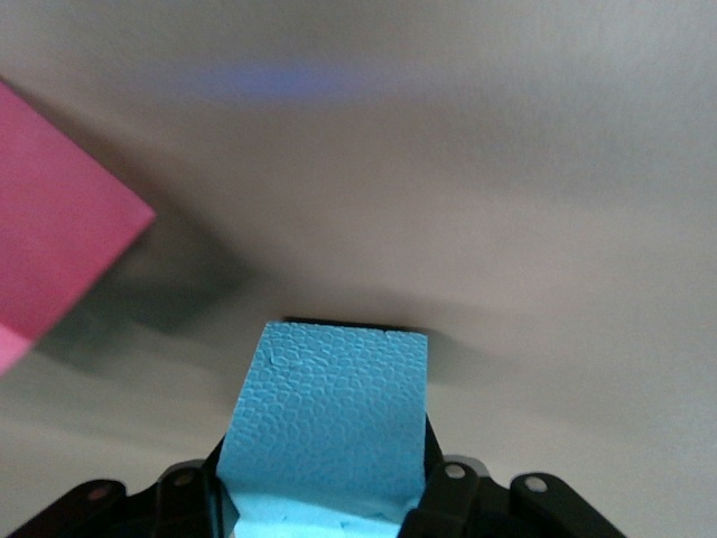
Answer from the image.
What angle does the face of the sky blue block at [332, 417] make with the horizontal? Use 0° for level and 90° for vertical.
87 deg

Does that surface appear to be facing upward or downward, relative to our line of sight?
up

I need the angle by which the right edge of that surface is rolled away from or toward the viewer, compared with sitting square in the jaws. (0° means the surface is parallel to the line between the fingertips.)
away by 2 deg

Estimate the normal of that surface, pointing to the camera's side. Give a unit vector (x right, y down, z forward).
[0.02, -0.76, -0.65]

